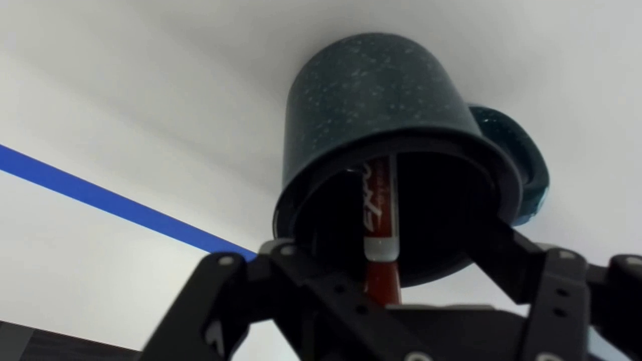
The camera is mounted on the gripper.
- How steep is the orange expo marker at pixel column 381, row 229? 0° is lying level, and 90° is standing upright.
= 50°
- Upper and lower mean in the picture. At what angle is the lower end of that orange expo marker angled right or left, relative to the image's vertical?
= 0°
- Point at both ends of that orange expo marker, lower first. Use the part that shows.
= column 381, row 305 and column 381, row 157
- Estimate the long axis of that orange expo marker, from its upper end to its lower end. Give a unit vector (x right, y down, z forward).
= (-0.01, 1.00, -0.10)
